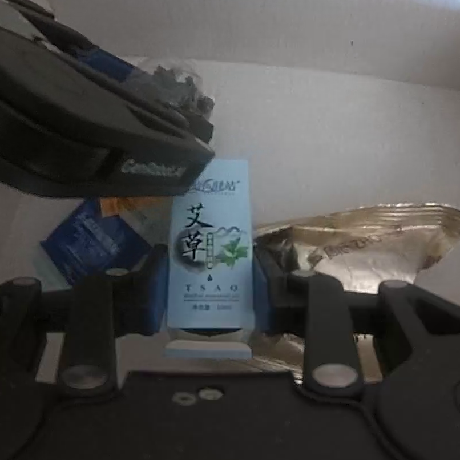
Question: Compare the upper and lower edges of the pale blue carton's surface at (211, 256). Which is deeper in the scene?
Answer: upper

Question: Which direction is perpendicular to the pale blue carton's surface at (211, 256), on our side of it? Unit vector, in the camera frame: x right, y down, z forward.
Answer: (0.03, -0.41, -0.91)

